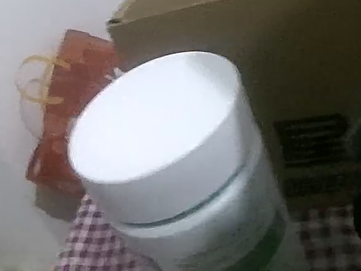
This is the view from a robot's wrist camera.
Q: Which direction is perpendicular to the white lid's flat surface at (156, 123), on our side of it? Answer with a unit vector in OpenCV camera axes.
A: [-0.37, -0.70, -0.61]
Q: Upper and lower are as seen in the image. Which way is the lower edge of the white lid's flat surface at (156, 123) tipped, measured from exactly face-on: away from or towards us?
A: towards
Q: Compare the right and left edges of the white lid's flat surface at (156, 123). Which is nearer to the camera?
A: right
